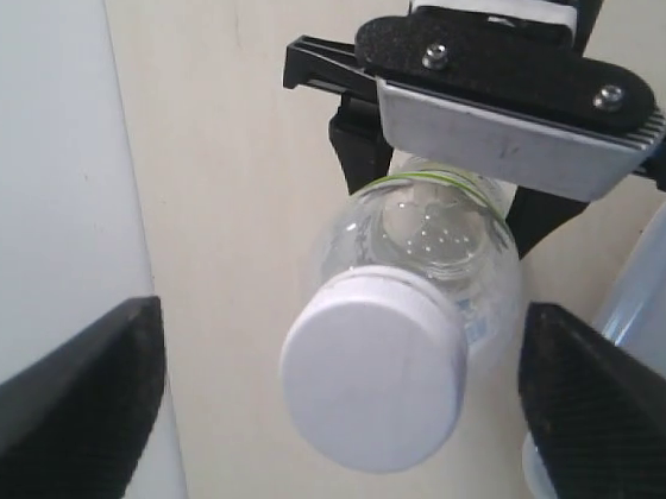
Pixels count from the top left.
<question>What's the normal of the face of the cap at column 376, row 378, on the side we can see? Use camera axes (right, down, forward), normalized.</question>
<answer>(-0.27, 0.23, -0.93)</answer>
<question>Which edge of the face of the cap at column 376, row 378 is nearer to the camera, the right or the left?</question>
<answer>Right</answer>
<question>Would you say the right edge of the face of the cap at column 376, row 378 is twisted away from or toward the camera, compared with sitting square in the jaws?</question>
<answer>Toward</answer>
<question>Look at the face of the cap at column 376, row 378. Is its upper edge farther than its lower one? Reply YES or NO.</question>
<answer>NO</answer>
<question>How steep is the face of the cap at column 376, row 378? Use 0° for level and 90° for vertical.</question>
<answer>19 degrees</answer>
